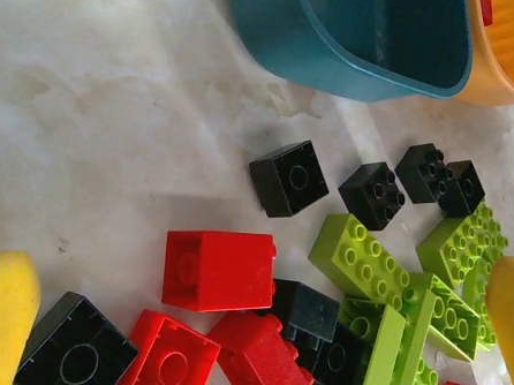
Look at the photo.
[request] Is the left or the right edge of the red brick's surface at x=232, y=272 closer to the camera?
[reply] the left edge
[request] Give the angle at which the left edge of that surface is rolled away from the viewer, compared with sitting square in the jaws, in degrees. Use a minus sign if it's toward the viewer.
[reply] -37
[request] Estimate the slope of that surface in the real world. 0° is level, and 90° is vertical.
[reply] 1 degree
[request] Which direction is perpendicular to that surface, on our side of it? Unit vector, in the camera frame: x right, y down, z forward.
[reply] [0.60, -0.08, -0.80]
